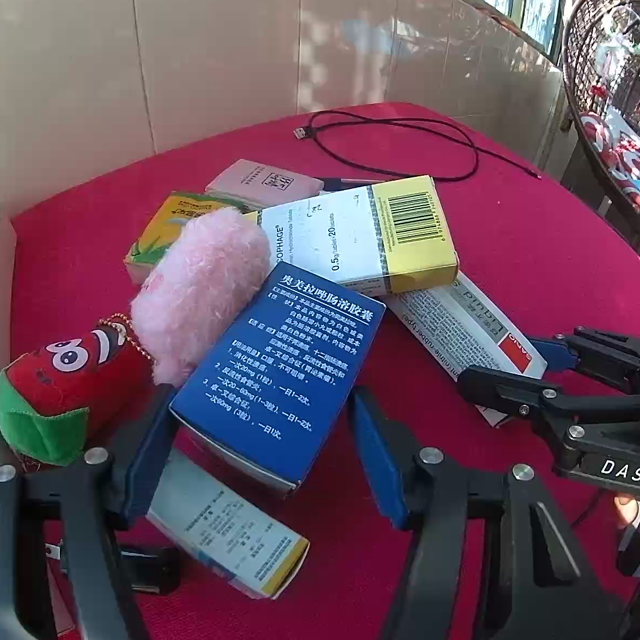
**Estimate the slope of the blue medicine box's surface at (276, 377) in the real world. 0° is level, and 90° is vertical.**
2 degrees

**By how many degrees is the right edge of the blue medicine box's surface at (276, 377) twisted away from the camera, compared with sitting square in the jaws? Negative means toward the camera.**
-1

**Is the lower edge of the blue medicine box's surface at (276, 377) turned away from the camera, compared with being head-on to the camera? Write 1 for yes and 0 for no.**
0

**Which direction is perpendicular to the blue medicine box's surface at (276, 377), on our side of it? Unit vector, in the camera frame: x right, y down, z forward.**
x=0.14, y=-0.54, z=-0.83

